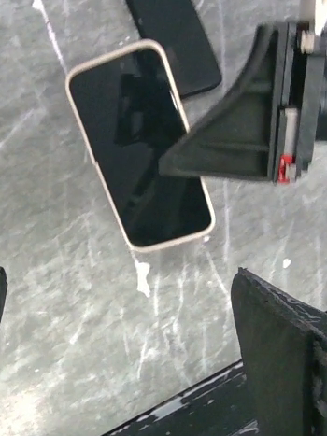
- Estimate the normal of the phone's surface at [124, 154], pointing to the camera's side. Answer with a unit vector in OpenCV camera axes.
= [0.12, 0.28, -0.95]
